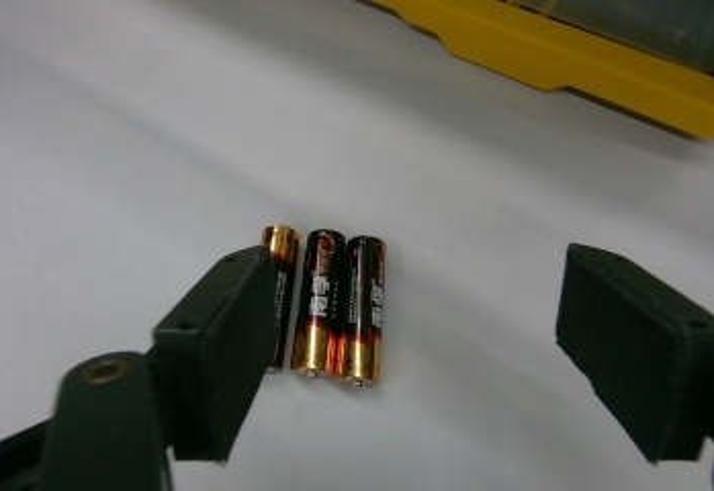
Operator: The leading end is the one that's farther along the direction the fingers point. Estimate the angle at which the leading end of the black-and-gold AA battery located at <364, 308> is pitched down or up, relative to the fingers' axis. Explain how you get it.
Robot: Ends: upper <370, 236>; lower <357, 384>
Axis, lower to upper (right, down, forward): x=0.09, y=-0.92, z=0.38
Fingers: x=0.04, y=-0.30, z=0.95
Result: up by 50 deg
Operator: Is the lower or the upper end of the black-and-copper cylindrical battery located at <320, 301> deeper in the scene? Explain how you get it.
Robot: Ends: lower <311, 376>; upper <329, 229>
Axis, upper to lower (right, down, forward): x=-0.08, y=0.91, z=-0.41
Result: upper
